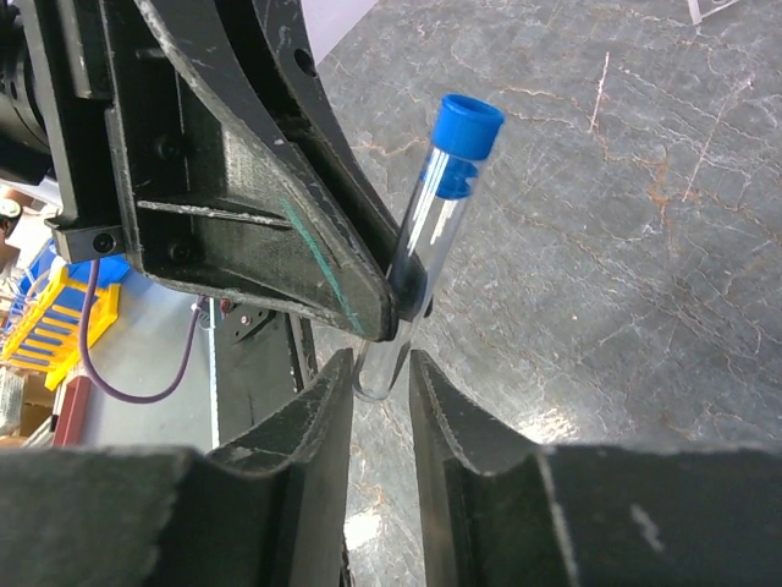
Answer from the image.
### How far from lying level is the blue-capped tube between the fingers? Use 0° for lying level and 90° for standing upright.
35 deg

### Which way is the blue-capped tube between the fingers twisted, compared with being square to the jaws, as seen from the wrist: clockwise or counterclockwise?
clockwise

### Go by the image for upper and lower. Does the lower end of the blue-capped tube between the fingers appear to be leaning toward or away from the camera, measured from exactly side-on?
away

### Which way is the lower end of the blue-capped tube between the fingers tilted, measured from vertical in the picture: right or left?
left

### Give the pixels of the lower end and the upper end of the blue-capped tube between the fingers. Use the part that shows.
(374, 402) and (474, 98)

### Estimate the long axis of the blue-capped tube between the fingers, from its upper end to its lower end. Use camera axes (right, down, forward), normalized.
(-0.22, 0.75, 0.63)

